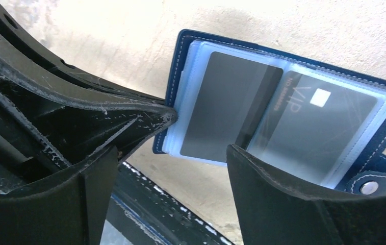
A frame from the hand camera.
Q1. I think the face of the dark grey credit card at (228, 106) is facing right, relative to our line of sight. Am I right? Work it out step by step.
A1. Normal (right, down, forward): (0.09, 0.45, -0.89)
Result: Yes

